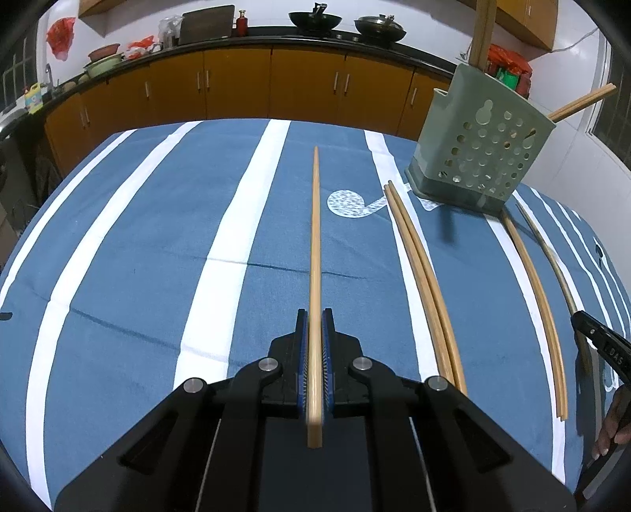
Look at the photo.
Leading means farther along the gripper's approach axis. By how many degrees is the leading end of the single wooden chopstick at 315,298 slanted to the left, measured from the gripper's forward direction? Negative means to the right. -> -1
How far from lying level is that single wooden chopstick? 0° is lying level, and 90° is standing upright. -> 6°
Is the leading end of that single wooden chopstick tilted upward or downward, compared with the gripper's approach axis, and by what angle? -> 30° up
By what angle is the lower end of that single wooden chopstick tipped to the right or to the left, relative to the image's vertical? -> 0°
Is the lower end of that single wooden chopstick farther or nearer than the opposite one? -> Nearer
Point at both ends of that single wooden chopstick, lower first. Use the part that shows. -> 314,448 and 316,147
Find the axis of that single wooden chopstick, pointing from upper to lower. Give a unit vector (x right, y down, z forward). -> (0.00, 0.72, -0.70)
